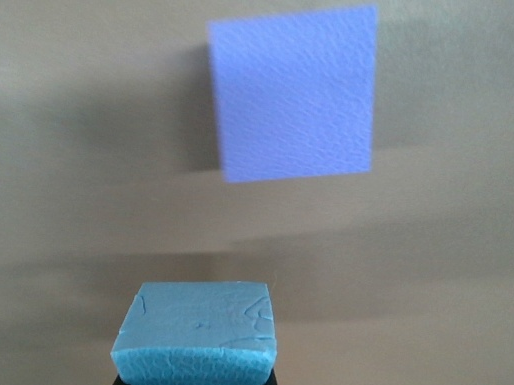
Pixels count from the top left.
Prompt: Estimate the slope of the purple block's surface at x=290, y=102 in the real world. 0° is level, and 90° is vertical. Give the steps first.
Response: Normal (right, down, forward): (-0.06, 0.33, -0.94)
Up: (0.03, 0.29, -0.96)
Result: 5°.

